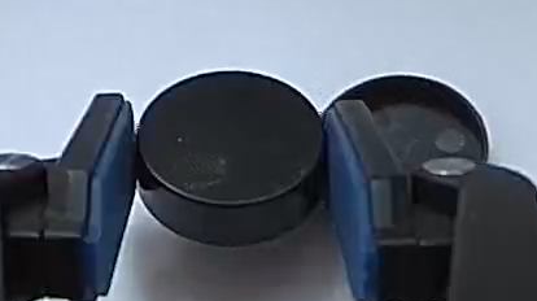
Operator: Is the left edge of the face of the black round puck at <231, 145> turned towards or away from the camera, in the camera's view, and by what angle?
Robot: away by 3 degrees
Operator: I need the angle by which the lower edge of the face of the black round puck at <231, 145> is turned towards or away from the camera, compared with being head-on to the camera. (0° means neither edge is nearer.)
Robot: towards by 37 degrees
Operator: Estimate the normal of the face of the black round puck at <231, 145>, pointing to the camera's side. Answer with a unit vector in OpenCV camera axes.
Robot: x=-0.01, y=-0.60, z=-0.80
